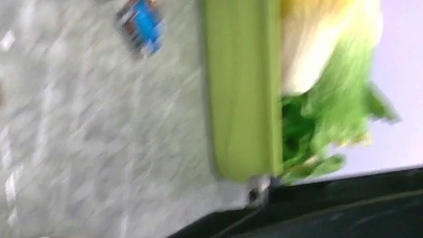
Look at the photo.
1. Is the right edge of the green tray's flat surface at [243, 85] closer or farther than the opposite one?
Closer.
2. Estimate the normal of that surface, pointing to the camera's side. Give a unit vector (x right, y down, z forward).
[-0.53, 0.09, -0.84]
